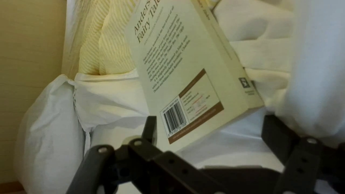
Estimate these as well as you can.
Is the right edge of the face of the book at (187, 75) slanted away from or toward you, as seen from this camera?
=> toward me
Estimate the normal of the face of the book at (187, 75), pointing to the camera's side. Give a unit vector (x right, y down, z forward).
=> (-0.81, 0.06, -0.58)
